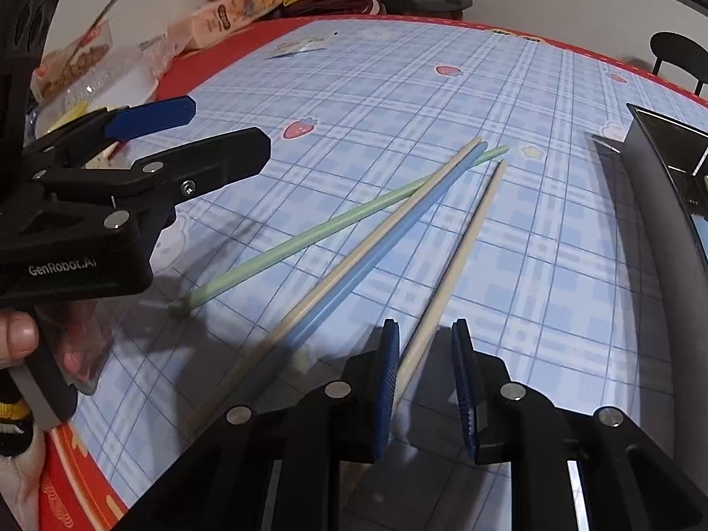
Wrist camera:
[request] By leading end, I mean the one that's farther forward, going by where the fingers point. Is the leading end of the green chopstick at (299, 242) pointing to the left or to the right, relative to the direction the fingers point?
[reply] Right
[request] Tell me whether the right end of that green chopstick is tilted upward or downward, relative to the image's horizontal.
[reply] Up
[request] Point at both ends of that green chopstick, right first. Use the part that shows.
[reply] (432, 179) and (173, 311)
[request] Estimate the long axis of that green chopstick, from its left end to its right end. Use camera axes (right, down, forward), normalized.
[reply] x=0.88, y=-0.46, z=0.14
